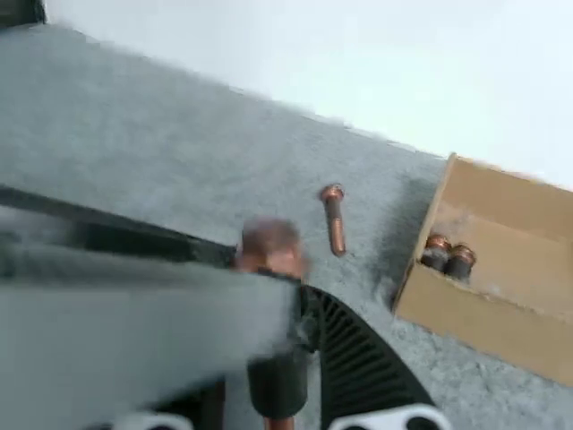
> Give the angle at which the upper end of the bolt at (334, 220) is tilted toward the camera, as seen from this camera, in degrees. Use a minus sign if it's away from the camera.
-49
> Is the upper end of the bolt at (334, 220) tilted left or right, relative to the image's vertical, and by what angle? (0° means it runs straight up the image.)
left by 8°
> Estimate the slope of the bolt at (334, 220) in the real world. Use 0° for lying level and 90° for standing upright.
3°
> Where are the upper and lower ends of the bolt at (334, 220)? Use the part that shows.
(329, 184) and (339, 256)
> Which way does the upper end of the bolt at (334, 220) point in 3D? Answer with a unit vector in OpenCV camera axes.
x=0.00, y=-0.64, z=0.77
